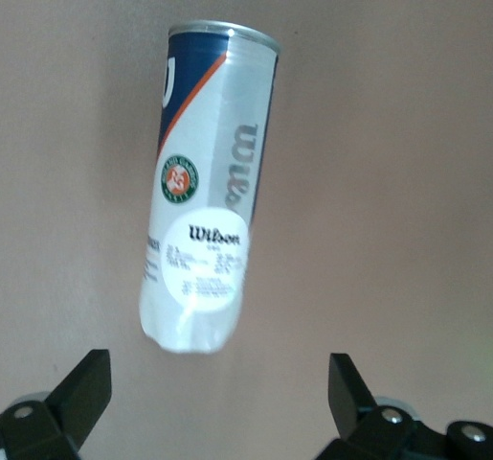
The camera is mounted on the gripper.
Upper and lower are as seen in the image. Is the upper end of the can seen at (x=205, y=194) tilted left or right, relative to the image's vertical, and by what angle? Right by 7°
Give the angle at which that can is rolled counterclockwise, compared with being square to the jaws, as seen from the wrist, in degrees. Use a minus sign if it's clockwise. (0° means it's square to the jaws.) -9
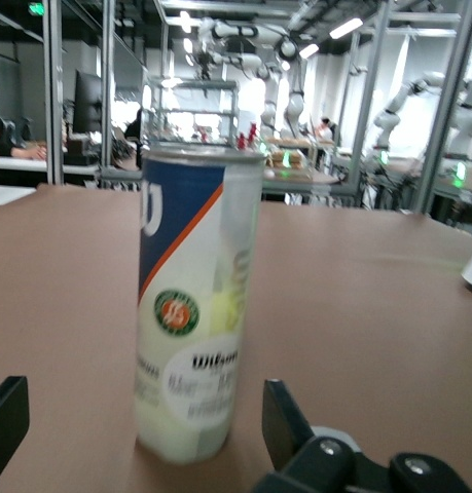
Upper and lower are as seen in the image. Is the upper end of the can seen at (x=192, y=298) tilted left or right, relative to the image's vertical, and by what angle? Right by 5°
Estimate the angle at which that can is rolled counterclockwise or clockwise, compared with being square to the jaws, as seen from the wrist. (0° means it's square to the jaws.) Clockwise by 5°
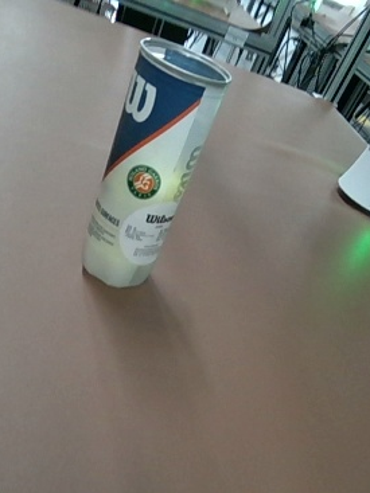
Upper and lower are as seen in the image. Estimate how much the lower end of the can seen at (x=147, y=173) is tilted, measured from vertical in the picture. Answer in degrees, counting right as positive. -20
